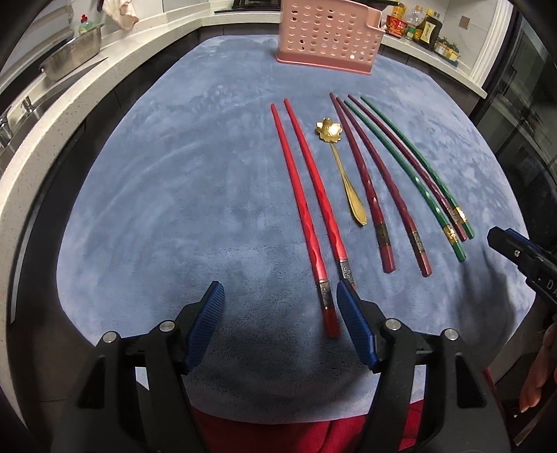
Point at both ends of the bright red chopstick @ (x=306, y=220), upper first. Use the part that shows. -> (x=272, y=103) and (x=334, y=338)
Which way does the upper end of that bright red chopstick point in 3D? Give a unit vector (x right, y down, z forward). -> (-0.18, -0.89, 0.42)
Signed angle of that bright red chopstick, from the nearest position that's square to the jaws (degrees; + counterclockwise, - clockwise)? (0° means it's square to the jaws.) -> 14
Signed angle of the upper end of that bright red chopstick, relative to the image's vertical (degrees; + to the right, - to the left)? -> -15
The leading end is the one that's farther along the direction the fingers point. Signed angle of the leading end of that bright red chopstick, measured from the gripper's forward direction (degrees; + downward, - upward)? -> -49
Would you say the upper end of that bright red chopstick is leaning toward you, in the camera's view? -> Nope
